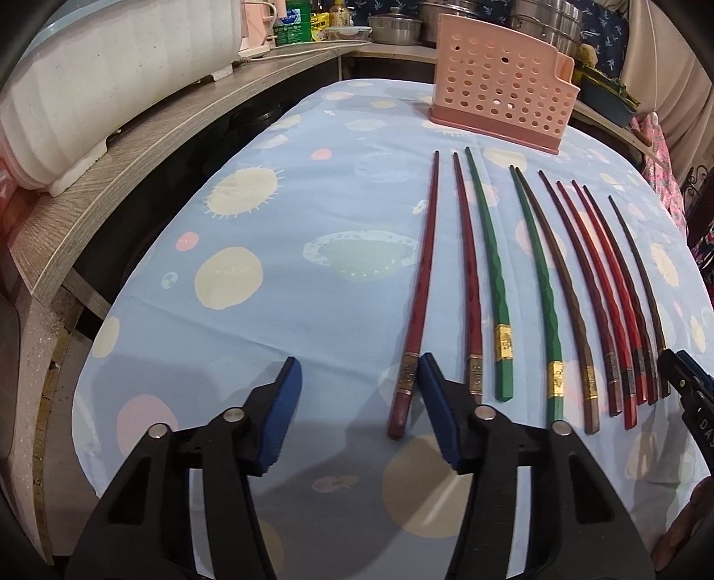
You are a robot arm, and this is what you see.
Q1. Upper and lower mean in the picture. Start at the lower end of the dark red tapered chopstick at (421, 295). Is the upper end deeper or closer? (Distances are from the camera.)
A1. Deeper.

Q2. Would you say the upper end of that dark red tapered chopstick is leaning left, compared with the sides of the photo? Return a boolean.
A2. False

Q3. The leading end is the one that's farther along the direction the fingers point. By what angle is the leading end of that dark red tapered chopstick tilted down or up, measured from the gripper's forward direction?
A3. Up by 42°.

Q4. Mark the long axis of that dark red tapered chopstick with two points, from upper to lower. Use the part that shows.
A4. (436, 150) and (393, 438)

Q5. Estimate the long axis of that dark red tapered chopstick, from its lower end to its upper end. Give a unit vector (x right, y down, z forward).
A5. [0.25, -0.81, 0.53]

